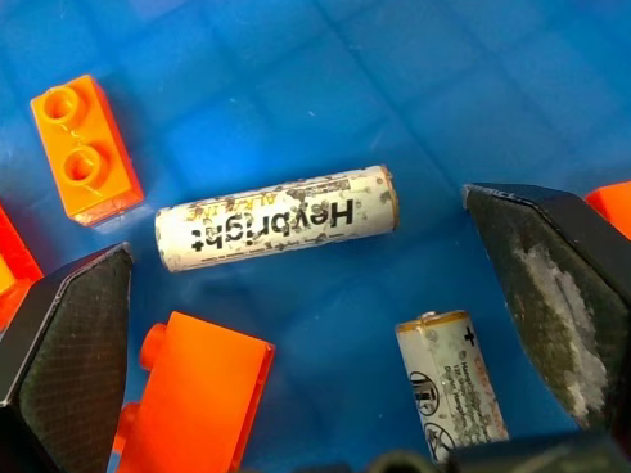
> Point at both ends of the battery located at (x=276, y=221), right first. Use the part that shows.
(x=396, y=195) and (x=158, y=246)
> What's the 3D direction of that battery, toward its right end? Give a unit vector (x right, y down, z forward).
(0.98, -0.21, 0.04)
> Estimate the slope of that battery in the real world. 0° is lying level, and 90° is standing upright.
2 deg
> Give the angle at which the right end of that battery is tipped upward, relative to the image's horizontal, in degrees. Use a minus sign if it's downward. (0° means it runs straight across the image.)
12
